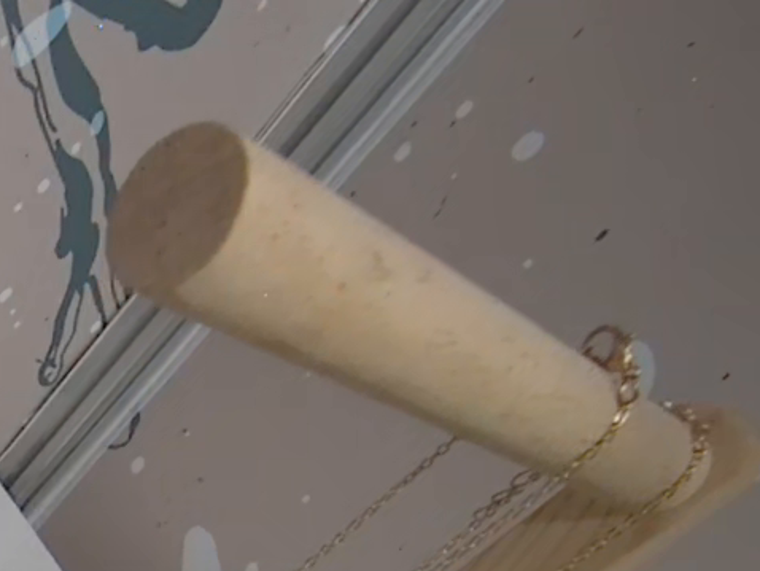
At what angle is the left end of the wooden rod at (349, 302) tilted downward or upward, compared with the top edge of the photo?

Up by 30 degrees.

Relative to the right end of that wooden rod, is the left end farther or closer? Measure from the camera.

Closer.

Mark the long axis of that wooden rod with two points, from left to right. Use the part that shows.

(129, 176) and (593, 441)

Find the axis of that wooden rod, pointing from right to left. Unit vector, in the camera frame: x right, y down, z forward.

(-0.38, -0.28, -0.88)

